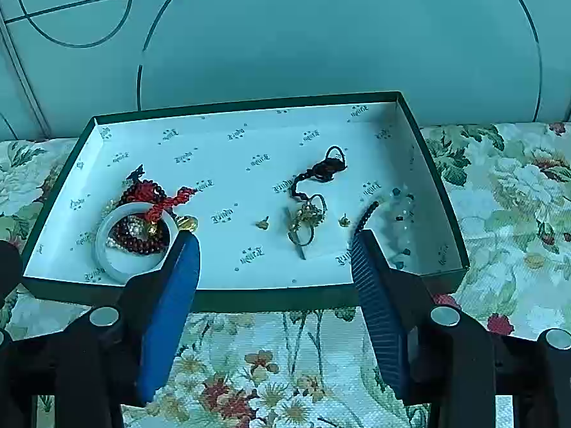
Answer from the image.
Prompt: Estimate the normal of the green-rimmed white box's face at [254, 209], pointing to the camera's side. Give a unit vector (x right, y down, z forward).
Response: (-0.07, -0.64, -0.77)

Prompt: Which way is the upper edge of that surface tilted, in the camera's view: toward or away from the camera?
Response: away from the camera

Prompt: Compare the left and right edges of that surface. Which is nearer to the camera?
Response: the right edge

